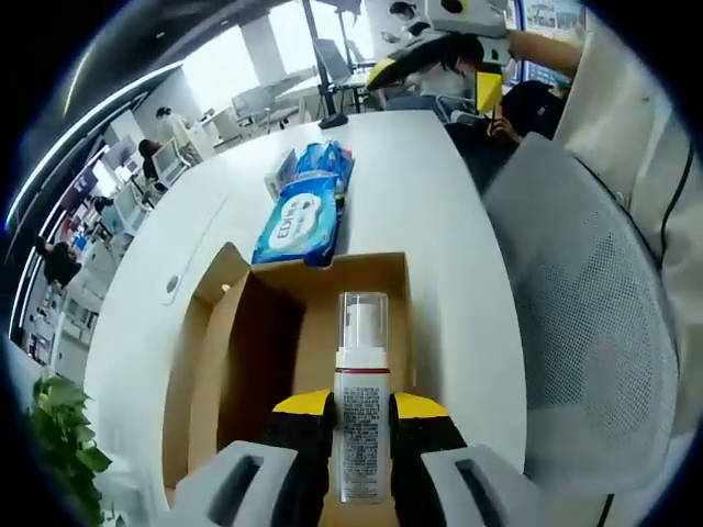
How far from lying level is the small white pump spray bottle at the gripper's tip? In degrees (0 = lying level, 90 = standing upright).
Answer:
6 deg
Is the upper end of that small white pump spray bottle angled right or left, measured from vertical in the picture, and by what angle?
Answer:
Right by 2 deg
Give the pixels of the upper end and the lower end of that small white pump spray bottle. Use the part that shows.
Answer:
x=365, y=292 and x=359, y=502
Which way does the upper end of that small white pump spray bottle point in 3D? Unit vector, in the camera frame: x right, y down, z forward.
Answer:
(0.05, -0.87, 0.49)
